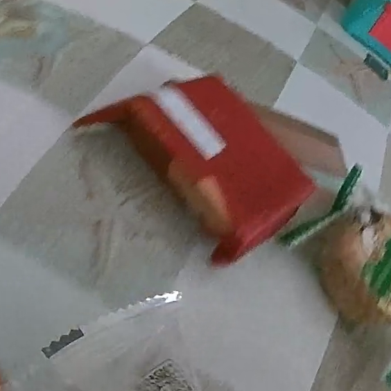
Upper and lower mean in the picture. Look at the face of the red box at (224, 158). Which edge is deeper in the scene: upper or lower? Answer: Upper
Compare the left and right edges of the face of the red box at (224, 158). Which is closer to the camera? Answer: Left
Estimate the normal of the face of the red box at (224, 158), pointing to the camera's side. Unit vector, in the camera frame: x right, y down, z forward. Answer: x=0.30, y=-0.38, z=-0.88
